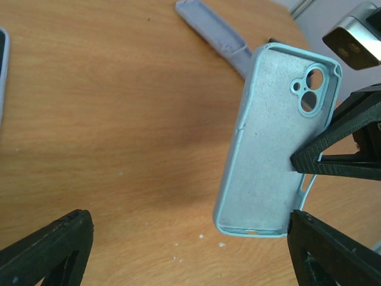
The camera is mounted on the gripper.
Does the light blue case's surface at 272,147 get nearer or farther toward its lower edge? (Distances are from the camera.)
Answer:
farther
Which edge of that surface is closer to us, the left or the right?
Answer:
left
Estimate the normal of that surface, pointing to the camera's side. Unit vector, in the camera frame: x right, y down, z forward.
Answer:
x=0.21, y=0.24, z=-0.95
